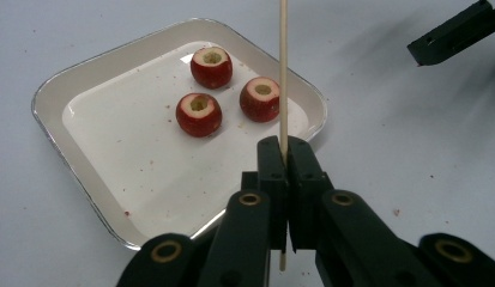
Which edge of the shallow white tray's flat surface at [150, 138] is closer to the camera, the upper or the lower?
the lower edge
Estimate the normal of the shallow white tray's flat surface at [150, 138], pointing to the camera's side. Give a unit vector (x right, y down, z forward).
[0.04, -0.55, -0.83]
